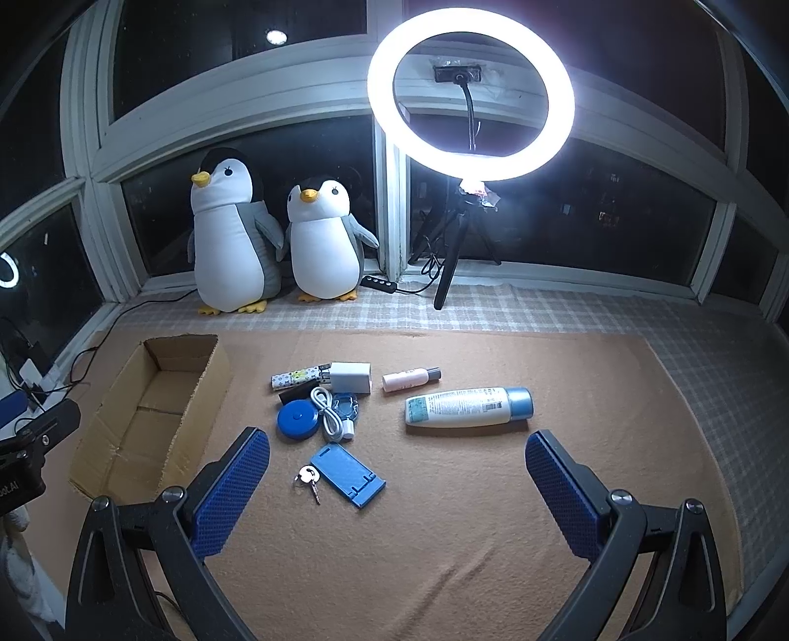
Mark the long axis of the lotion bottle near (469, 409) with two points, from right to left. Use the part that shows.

(533, 403) and (404, 412)

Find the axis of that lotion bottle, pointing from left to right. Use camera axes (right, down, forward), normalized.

(1.00, -0.05, -0.07)

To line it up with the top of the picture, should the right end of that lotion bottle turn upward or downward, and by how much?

turn it down by 4°

